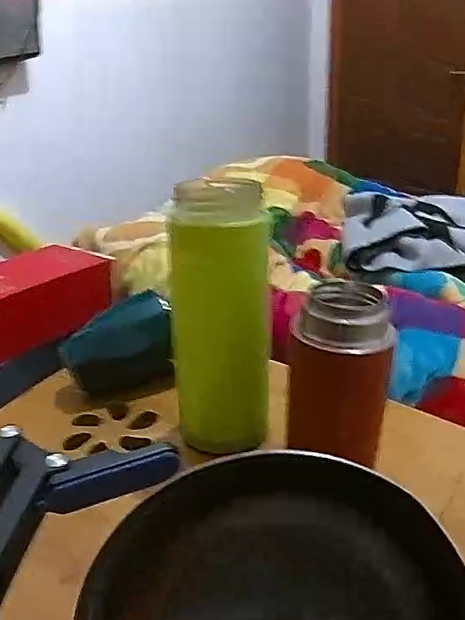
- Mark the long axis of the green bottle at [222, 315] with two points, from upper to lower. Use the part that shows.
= [218, 179] and [228, 453]
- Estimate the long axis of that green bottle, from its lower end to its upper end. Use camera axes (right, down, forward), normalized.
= x=-0.03, y=-0.93, z=-0.36
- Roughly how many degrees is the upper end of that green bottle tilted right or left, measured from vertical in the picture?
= 2 degrees left.
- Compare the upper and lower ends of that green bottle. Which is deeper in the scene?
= Lower.
